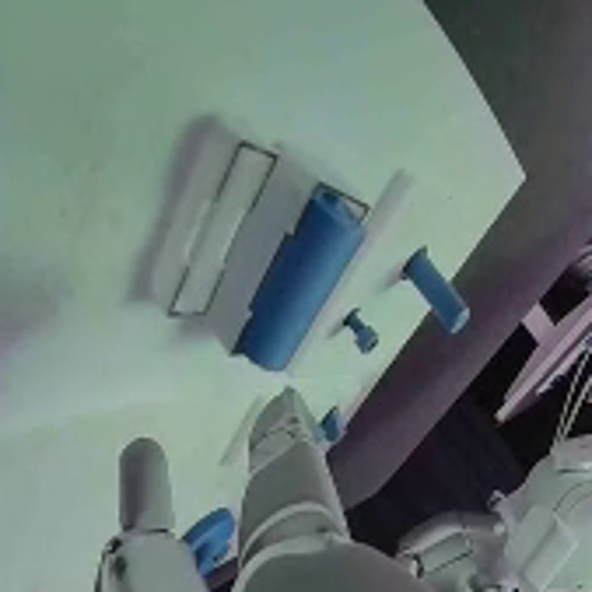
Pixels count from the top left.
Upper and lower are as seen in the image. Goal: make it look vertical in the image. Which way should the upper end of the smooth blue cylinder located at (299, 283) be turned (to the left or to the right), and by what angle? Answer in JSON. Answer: {"turn": "left", "degrees": 30}
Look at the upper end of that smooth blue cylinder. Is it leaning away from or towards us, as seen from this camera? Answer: towards
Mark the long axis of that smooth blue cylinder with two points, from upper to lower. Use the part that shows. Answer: (347, 203) and (253, 363)
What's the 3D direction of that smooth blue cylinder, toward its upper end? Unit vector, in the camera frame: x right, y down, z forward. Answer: x=0.53, y=-0.73, z=-0.43
